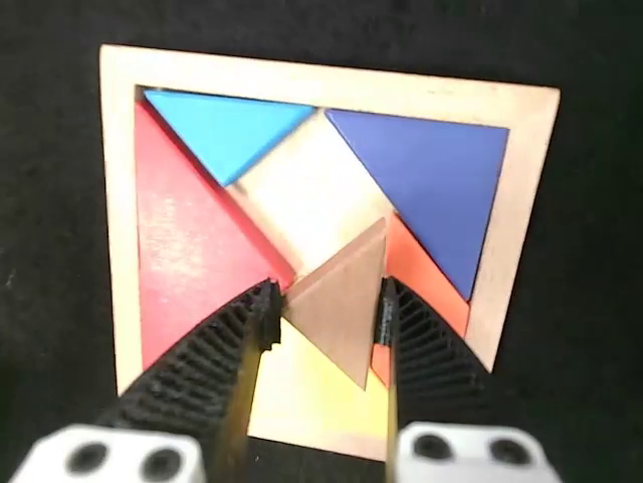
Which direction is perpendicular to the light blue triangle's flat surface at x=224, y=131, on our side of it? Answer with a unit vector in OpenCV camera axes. [-0.11, 0.27, -0.96]
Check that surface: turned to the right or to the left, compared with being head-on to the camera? Left.
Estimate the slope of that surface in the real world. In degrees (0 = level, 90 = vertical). 1 degree.
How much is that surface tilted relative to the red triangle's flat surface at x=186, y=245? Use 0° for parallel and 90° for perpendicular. 3 degrees.
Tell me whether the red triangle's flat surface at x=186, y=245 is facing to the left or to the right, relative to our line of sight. Left.
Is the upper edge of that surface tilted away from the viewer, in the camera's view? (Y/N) N
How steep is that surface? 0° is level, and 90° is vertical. 2 degrees.
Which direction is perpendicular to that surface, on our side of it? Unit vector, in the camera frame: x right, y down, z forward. [-0.16, 0.30, -0.94]
